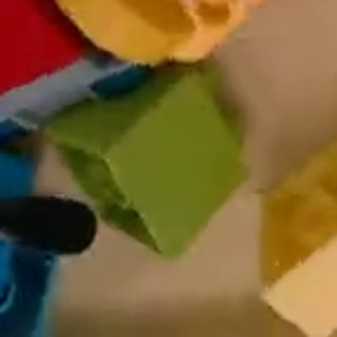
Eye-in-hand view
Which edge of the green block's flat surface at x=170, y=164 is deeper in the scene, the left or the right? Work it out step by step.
Normal (right, down, forward): (0.56, 0.27, -0.78)
Result: Right.
